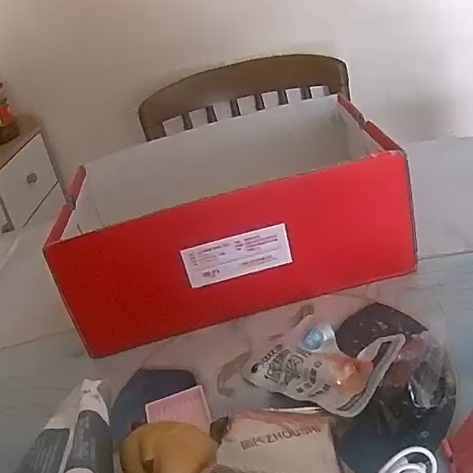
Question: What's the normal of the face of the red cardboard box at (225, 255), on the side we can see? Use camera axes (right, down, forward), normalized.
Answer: [0.09, 0.46, -0.88]

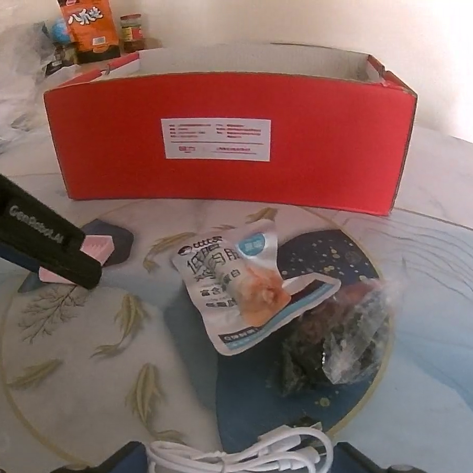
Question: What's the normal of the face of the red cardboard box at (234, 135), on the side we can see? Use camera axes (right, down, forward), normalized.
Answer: [-0.16, 0.61, -0.78]

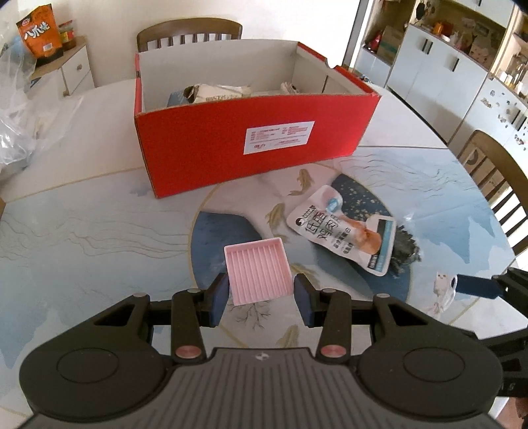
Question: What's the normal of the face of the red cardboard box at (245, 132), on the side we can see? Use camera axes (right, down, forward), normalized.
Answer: [0.39, 0.80, -0.45]

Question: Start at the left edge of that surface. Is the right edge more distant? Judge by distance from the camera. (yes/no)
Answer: yes

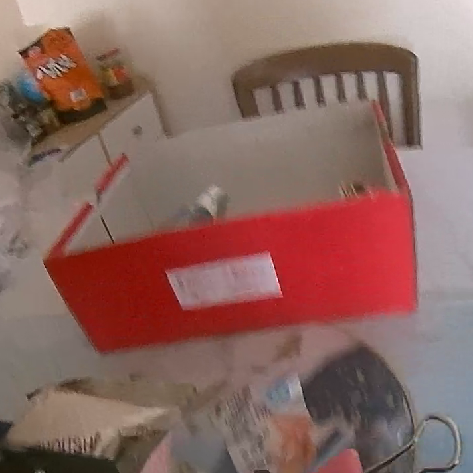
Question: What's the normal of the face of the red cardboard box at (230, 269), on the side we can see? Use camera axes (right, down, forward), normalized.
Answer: [-0.11, 0.59, -0.80]

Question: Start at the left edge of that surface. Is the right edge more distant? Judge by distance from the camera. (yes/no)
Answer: no

